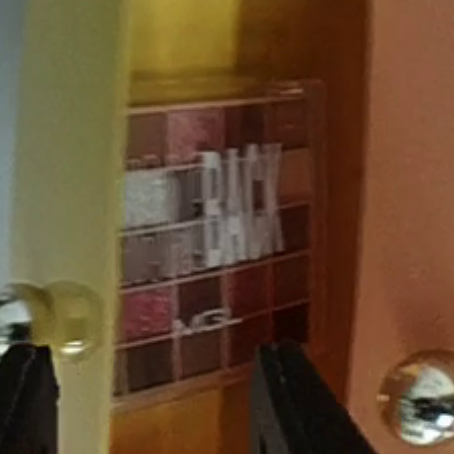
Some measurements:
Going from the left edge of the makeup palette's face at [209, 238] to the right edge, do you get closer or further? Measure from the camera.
further
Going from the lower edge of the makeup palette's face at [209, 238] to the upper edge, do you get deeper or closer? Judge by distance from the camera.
closer
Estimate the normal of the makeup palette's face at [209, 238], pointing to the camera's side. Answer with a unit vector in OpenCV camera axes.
x=0.53, y=0.18, z=-0.83
